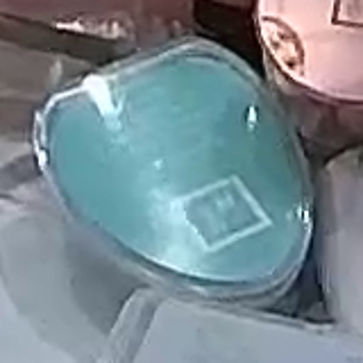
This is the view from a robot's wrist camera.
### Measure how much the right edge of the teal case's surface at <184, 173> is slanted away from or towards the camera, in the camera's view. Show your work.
Normal (right, down, forward): (-0.08, -0.50, -0.86)
Result: 5° towards

